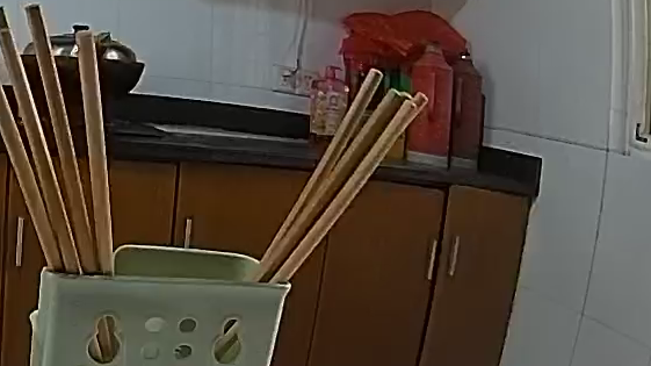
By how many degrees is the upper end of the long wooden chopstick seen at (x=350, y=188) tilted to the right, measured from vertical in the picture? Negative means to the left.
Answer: 36
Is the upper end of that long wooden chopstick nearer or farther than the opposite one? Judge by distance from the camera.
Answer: nearer
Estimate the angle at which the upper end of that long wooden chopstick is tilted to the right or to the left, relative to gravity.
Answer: to the right by 29°
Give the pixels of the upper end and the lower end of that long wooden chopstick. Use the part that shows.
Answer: (x=419, y=90) and (x=277, y=284)
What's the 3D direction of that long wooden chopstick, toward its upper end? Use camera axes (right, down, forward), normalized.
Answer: [0.60, -0.78, -0.16]
